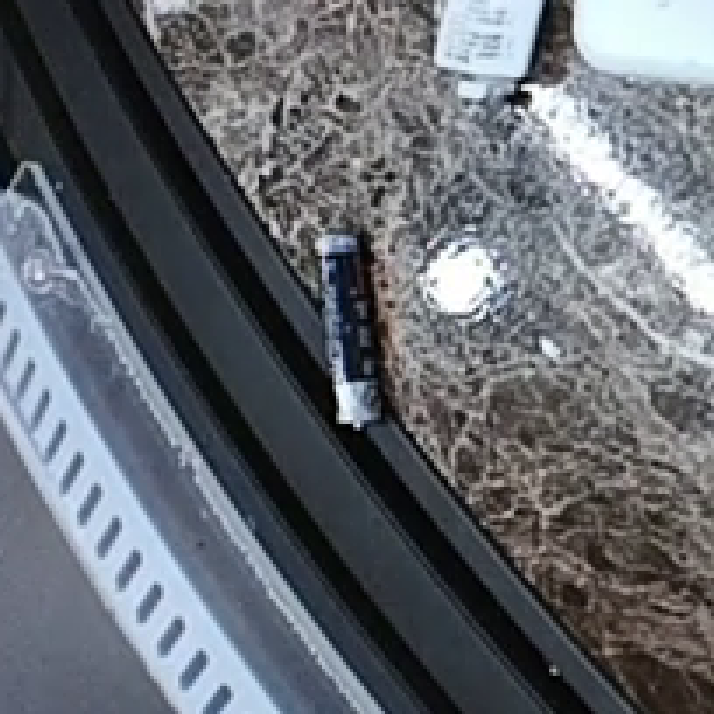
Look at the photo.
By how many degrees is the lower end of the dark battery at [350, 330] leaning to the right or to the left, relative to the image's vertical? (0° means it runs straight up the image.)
6 degrees right
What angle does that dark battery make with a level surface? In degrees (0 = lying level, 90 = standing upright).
2 degrees
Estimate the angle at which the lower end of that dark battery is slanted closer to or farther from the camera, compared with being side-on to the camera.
2 degrees closer
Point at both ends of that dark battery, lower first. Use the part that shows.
[362, 425] and [340, 235]
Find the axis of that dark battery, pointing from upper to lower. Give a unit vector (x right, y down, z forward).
(0.10, 0.99, -0.01)
